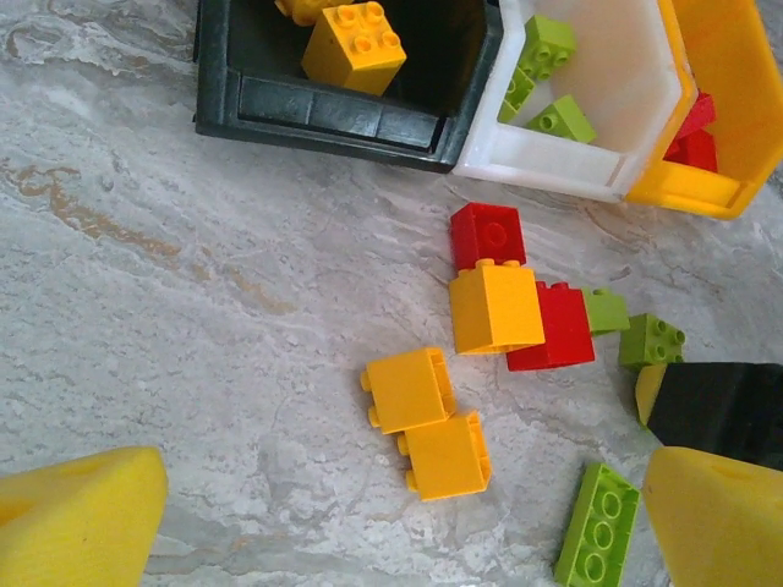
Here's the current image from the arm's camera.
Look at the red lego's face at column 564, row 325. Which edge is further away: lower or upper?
Upper
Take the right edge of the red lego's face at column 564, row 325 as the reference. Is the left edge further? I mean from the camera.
No
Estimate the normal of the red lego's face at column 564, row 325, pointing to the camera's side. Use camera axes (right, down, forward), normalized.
(0.39, -0.26, -0.89)
